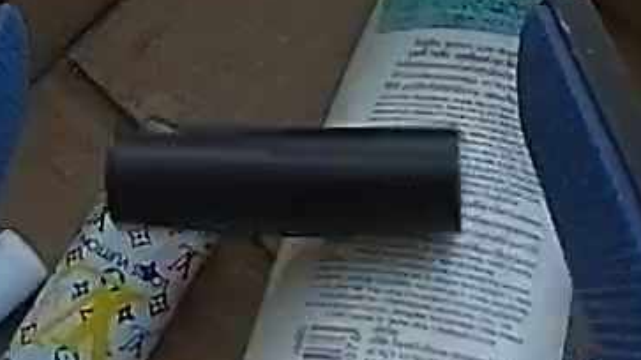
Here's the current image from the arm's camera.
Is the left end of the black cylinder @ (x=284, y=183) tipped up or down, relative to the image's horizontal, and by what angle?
0°

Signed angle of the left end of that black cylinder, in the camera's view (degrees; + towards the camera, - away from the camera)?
-3

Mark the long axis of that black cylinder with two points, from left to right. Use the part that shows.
(x=104, y=178) and (x=463, y=179)

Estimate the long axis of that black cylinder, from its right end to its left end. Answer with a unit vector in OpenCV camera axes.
[-1.00, 0.00, 0.03]

